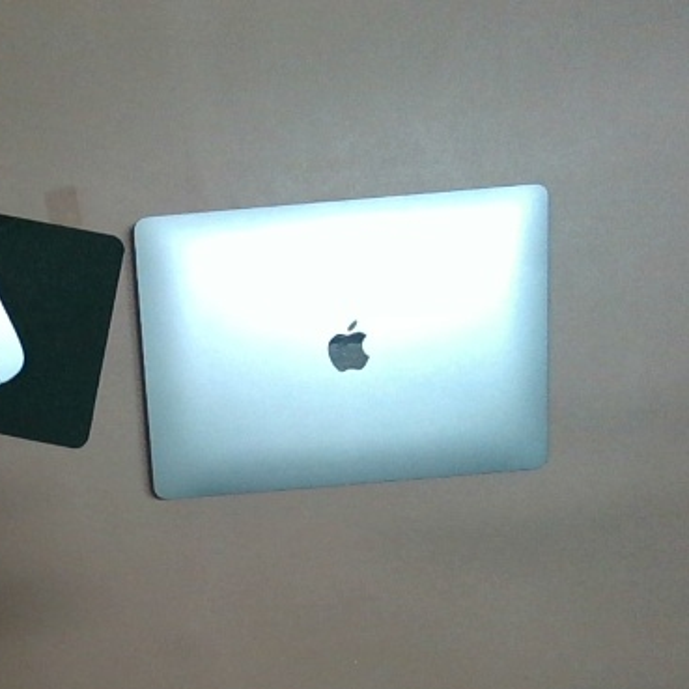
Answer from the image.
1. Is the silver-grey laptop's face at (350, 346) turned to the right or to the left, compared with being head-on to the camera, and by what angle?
right by 18°
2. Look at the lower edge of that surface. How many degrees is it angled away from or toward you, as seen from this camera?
0°
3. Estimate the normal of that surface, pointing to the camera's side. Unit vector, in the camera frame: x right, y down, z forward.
(0.31, 0.00, -0.95)
